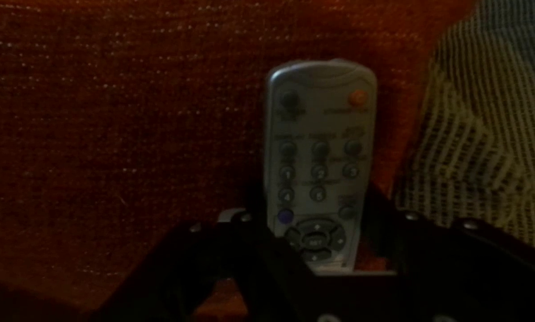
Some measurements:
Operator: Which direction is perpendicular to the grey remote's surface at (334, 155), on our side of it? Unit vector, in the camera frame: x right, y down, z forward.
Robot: x=0.13, y=0.30, z=-0.94
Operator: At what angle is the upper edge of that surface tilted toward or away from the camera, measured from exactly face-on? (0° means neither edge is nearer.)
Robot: toward the camera by 17 degrees
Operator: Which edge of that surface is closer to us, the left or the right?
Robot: the left edge
